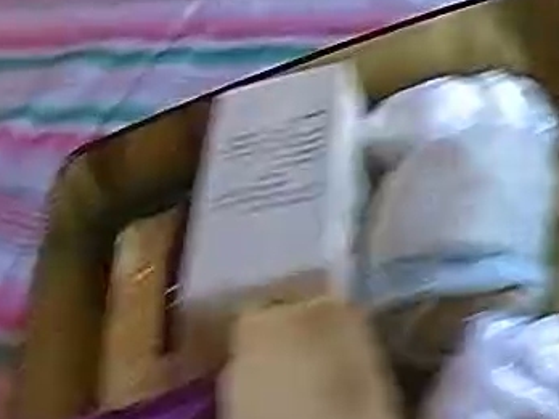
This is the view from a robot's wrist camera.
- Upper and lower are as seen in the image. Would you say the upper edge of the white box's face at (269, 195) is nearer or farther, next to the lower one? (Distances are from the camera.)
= Farther
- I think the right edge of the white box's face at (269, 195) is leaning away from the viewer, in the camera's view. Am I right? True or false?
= False
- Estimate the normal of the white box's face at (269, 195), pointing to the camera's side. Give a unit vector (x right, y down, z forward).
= (-0.36, -0.69, -0.63)
